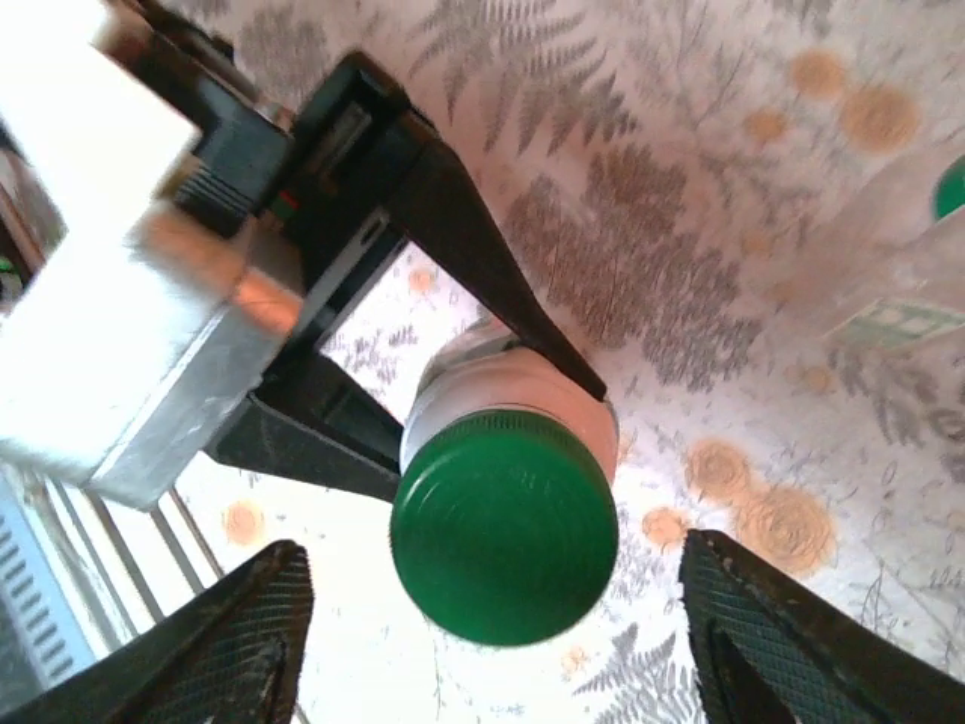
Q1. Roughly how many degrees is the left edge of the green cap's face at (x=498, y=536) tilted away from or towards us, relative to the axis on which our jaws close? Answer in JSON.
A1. {"direction": "away", "degrees": 1}

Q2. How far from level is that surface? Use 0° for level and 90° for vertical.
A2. 20°.

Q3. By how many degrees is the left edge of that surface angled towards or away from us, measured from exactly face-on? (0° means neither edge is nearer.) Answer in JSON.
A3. {"direction": "none", "degrees": 0}

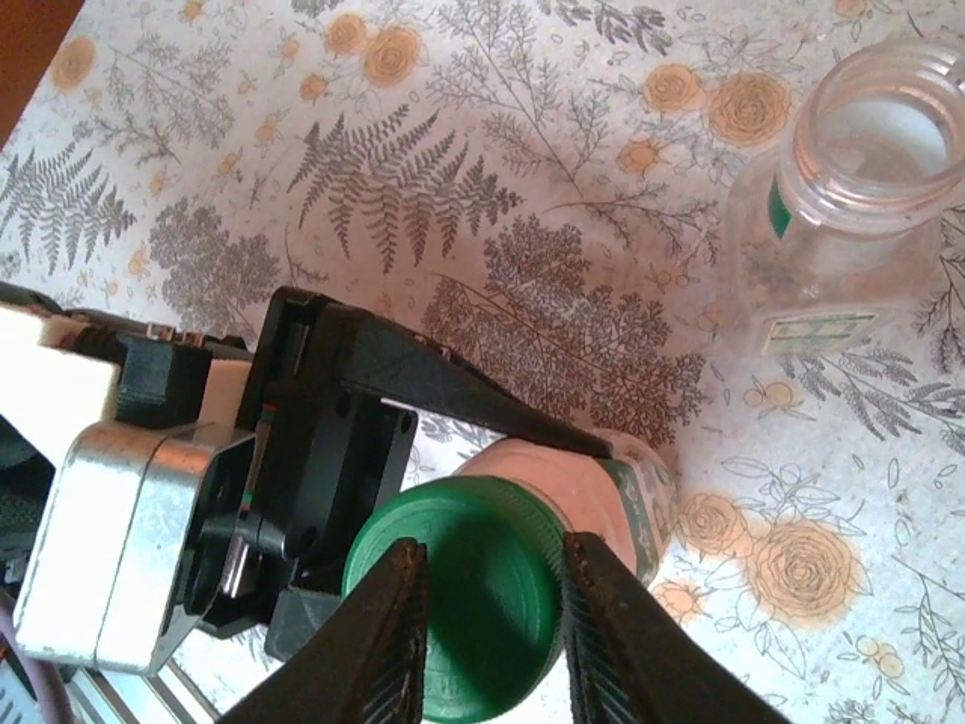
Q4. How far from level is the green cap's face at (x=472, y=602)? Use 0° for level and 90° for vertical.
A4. 2°.

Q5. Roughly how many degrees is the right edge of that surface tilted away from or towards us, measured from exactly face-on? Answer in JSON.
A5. {"direction": "towards", "degrees": 19}

